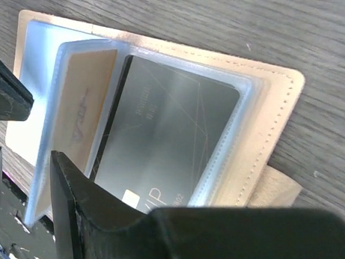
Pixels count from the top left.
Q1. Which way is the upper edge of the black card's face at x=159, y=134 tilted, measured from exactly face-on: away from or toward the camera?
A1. Toward the camera

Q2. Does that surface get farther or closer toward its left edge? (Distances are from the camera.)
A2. Farther

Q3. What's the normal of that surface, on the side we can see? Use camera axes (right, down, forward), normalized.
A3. [-0.33, 0.16, -0.93]

